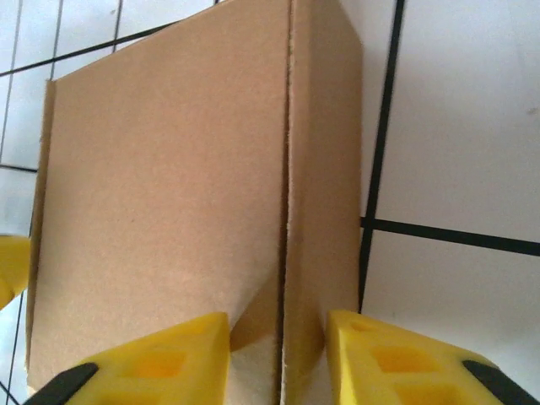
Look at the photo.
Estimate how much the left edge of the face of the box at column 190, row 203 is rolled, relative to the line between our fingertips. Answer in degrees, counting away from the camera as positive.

34

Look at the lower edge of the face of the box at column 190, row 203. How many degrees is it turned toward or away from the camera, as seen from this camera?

toward the camera by 8 degrees

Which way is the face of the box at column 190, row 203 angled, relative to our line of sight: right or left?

left

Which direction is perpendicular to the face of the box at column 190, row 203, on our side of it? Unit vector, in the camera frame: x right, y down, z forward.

(-0.57, -0.09, -0.82)

